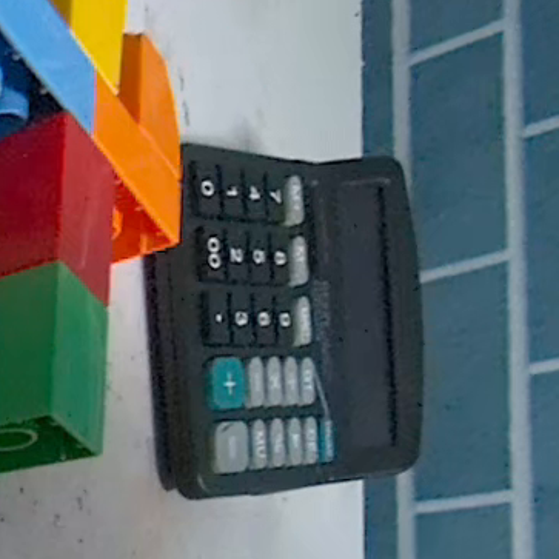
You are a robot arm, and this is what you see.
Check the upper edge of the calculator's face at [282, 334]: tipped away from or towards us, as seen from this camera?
away
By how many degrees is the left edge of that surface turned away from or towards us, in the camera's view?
towards by 70 degrees
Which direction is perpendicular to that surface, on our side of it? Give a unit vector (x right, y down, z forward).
(0.92, -0.19, -0.34)
